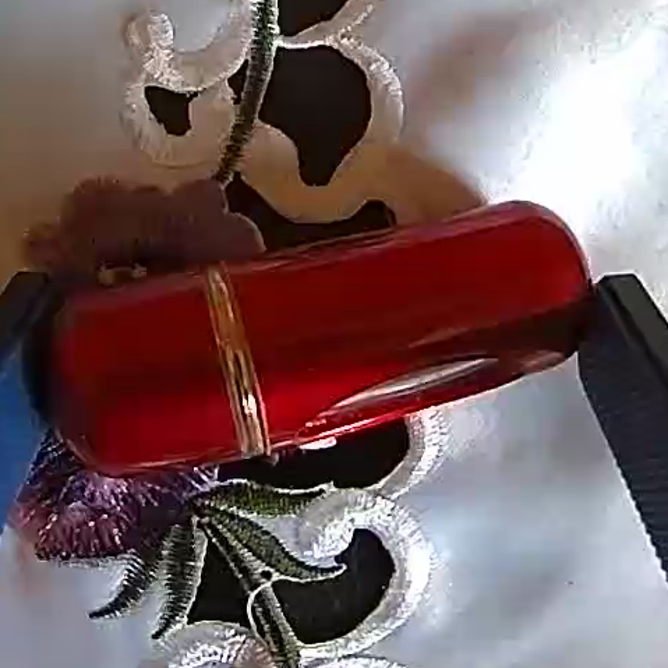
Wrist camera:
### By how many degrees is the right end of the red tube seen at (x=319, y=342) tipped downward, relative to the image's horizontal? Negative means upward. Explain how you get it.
Ends: right (x=587, y=269); left (x=47, y=396)
Result: -13

